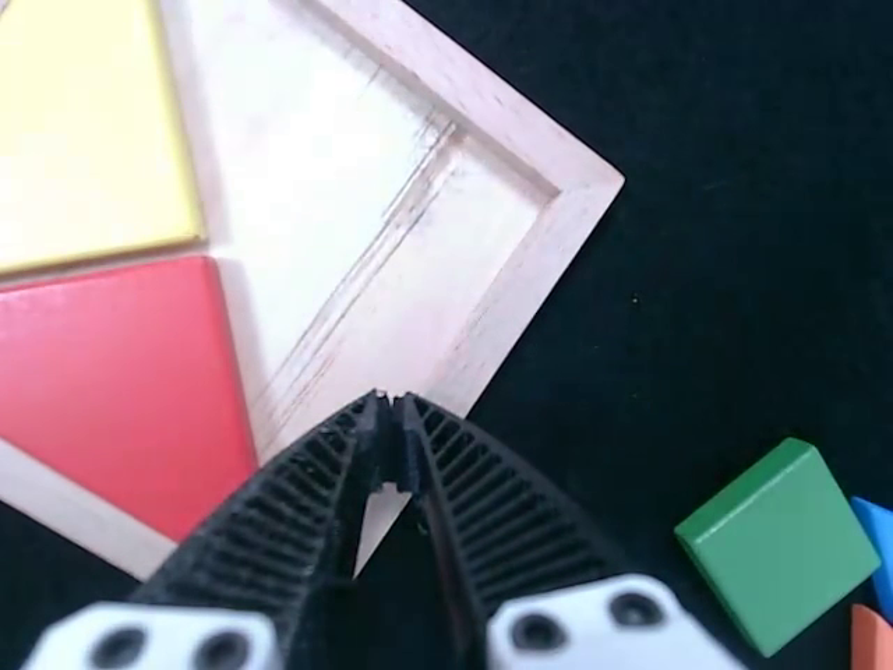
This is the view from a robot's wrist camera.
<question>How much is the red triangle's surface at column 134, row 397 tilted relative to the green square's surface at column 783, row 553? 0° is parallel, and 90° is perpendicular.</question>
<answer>1°</answer>
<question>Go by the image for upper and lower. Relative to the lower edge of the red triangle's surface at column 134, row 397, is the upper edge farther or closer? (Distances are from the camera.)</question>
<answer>Closer</answer>
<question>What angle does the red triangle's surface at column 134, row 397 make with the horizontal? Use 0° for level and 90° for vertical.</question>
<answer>2°</answer>
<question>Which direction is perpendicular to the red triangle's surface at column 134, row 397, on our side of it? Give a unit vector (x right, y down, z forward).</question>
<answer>[0.12, 0.08, -0.99]</answer>
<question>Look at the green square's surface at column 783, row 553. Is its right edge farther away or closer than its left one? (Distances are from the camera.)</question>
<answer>Farther away</answer>
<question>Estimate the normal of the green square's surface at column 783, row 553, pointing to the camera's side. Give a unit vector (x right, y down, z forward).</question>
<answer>[0.14, 0.06, -0.99]</answer>
